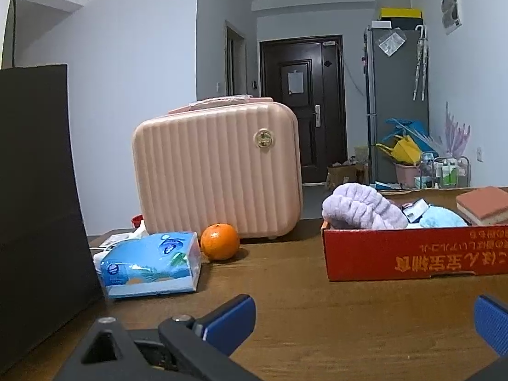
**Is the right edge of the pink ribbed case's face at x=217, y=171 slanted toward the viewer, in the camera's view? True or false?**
True.

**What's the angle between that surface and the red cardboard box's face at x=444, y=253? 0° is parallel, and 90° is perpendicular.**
9°.

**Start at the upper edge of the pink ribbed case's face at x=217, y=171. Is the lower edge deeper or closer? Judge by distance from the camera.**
Deeper.

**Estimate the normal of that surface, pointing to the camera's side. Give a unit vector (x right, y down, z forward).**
x=-0.20, y=0.21, z=-0.96

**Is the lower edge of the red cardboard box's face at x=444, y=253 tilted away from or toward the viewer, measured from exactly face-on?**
Away.

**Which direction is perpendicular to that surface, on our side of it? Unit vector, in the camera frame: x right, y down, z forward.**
x=-0.33, y=0.27, z=-0.91

